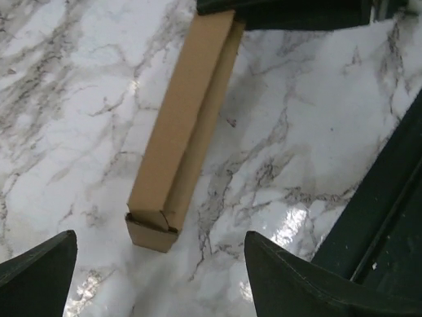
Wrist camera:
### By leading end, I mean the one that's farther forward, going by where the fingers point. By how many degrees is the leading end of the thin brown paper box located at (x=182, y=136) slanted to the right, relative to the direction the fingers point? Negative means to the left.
18

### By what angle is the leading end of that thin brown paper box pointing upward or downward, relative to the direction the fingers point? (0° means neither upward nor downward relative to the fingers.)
23 deg up

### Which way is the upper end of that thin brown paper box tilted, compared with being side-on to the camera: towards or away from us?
Away

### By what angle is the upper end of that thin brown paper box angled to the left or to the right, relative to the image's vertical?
18 deg right

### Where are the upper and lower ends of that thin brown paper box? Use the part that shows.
(x=222, y=8) and (x=147, y=248)

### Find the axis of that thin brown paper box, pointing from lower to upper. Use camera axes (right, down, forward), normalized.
x=0.24, y=-0.87, z=0.43

